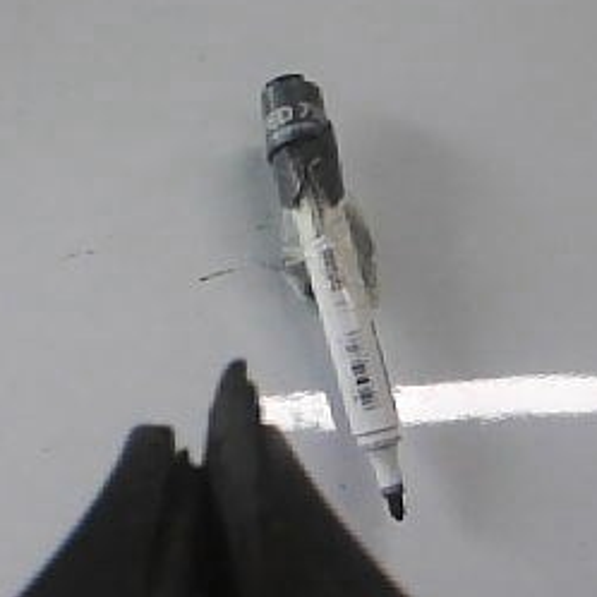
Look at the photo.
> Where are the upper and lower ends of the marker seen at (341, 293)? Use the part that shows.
(285, 75) and (399, 519)
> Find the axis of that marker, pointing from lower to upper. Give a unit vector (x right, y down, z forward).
[-0.24, -0.97, 0.05]
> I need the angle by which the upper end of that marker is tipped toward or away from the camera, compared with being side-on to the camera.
3 degrees away.
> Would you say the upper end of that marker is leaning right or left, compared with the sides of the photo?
Left.
